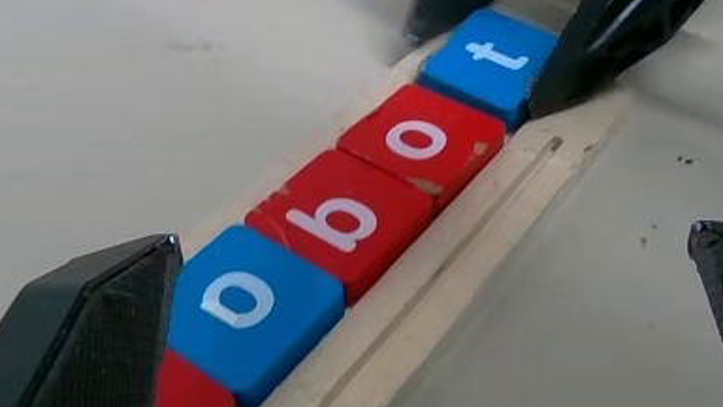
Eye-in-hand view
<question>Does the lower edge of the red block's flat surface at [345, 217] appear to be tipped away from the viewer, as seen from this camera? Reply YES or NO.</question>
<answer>NO</answer>
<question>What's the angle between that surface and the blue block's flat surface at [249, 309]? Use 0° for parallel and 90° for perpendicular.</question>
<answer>1 degree</answer>
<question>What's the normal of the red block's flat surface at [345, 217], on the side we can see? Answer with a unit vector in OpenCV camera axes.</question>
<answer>[0.01, -0.71, -0.71]</answer>
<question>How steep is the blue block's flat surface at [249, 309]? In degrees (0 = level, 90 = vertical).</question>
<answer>2 degrees</answer>
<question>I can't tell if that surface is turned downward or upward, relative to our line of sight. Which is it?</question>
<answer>up</answer>
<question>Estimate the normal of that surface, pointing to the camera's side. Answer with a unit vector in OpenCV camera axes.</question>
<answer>[0.02, -0.71, -0.70]</answer>
